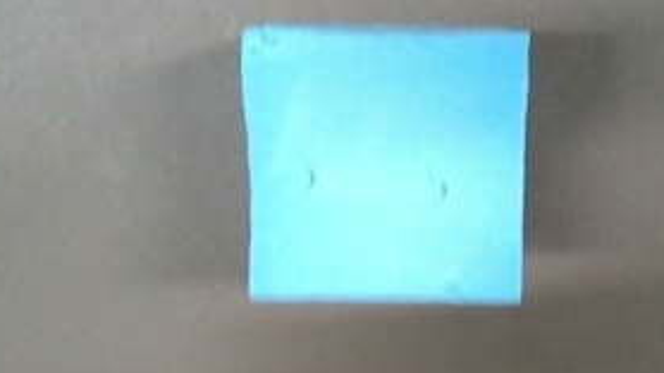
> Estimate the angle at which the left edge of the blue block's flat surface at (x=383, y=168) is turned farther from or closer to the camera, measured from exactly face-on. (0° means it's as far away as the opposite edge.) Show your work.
Normal (right, down, forward): (-0.05, 0.09, -0.99)
Result: 0 degrees.
